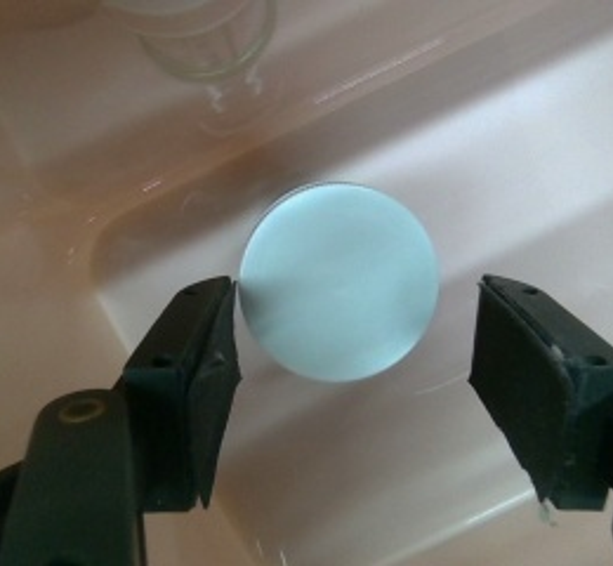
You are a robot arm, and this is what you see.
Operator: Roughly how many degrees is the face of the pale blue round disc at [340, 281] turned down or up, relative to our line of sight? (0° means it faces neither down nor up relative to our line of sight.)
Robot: down by 4 deg
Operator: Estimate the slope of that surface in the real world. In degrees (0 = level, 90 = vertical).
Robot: 11 deg
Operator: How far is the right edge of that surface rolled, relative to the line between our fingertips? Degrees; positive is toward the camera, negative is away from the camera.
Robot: 4
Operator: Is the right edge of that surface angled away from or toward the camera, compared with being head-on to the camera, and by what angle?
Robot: toward by 1 deg
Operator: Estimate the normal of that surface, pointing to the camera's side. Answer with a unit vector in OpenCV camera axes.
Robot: (-0.08, 0.07, -0.99)
